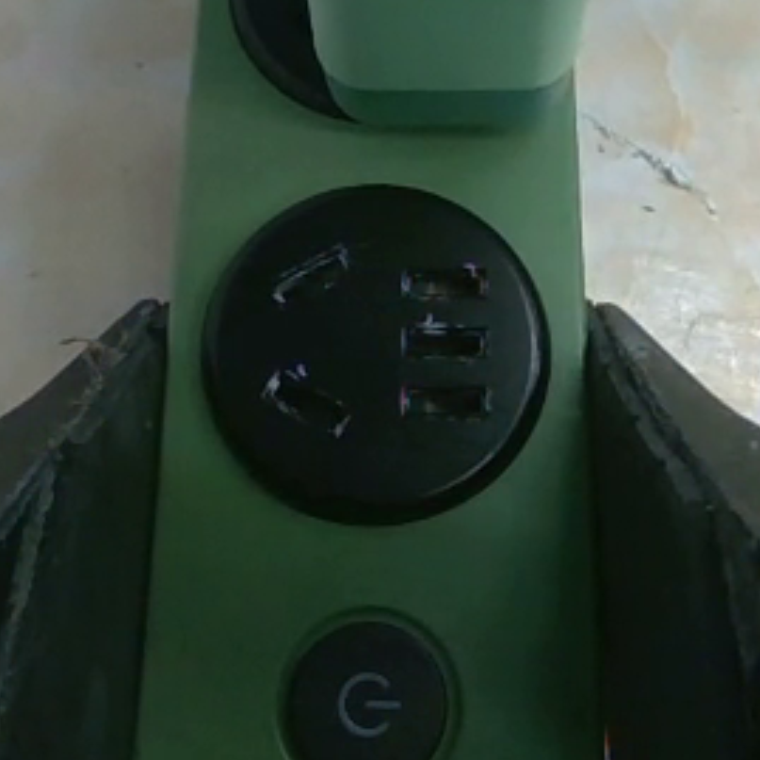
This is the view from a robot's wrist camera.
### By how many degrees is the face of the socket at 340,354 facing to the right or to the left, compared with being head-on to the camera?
left by 3 degrees

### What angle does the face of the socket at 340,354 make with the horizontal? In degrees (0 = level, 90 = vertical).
2 degrees

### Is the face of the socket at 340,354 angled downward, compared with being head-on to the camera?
no

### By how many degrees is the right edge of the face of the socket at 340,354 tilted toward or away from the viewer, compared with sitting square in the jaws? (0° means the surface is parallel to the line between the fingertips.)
toward by 1 degree

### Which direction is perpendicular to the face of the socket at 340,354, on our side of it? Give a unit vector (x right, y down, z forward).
(-0.02, -0.25, -0.97)

